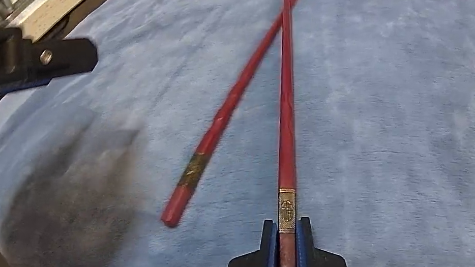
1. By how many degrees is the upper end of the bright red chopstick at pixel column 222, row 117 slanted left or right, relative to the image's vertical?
right by 29°
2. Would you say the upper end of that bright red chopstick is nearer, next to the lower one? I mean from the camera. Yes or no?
no
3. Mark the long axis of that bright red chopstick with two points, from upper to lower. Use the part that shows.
column 284, row 12 and column 167, row 225
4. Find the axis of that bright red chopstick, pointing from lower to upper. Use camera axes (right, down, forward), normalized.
[0.38, -0.77, 0.50]
